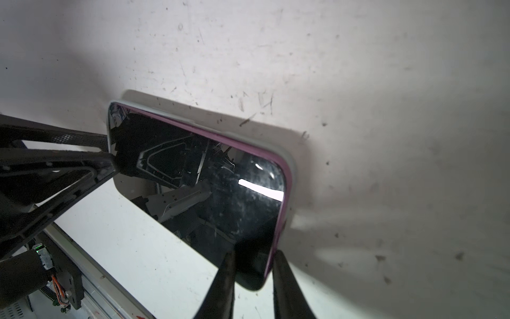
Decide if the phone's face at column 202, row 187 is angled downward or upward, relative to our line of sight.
Down
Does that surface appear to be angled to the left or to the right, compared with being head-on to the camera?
Left
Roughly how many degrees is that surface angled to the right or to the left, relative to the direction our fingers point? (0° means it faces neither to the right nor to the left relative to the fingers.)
Left by 27 degrees
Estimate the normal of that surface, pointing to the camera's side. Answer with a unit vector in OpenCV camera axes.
x=-0.42, y=0.19, z=-0.89
